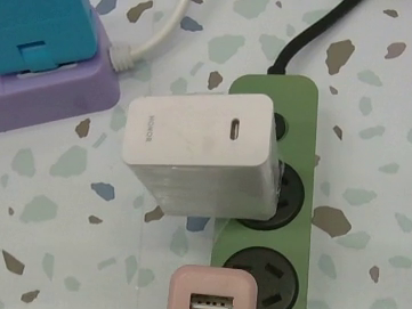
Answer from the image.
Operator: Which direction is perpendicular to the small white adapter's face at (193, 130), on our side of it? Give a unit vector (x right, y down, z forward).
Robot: x=-0.17, y=-0.42, z=-0.89
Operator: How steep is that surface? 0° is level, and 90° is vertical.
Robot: 6 degrees
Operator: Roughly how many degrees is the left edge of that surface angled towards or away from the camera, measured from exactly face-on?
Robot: away from the camera by 13 degrees
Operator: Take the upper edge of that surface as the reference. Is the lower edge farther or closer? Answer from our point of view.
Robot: closer
